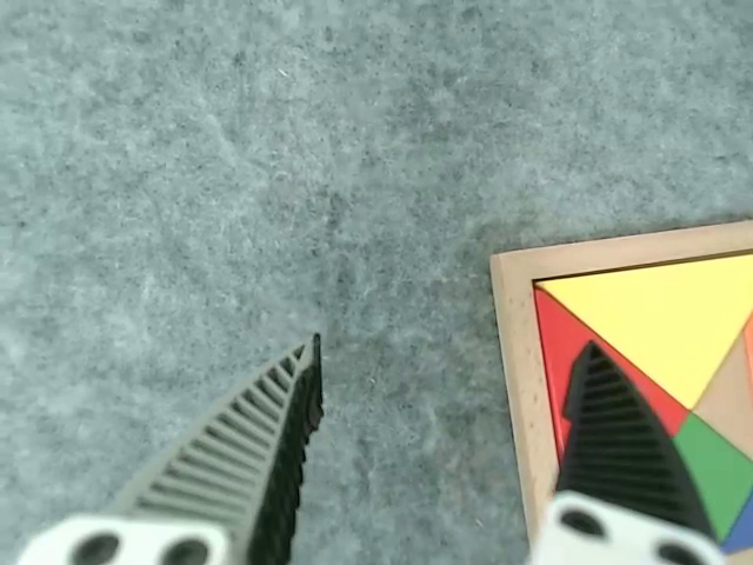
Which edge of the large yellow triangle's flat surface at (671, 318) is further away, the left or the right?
Right.

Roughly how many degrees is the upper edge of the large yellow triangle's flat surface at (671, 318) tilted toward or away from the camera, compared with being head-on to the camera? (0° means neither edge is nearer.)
1° away.

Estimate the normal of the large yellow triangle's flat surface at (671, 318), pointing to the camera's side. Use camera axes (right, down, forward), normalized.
x=0.20, y=-0.06, z=-0.98

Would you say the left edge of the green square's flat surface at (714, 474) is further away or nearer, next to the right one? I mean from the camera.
Nearer.

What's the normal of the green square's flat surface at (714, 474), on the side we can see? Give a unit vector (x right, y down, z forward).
x=0.20, y=-0.06, z=-0.98

